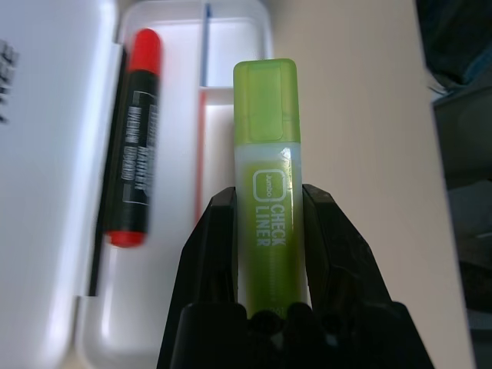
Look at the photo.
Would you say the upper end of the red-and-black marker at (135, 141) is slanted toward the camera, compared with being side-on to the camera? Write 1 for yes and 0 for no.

0

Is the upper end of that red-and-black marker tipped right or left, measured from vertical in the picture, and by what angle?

7° right.

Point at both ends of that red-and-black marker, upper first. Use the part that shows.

(149, 29) and (123, 247)

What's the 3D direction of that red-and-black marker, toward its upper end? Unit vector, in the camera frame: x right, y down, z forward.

[-0.01, -0.95, 0.31]

